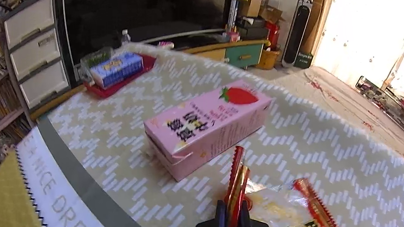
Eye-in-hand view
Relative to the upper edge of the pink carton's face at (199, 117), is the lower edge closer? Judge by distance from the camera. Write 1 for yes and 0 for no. 1
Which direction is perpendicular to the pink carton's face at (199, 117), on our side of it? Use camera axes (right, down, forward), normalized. [0.00, -0.78, -0.63]
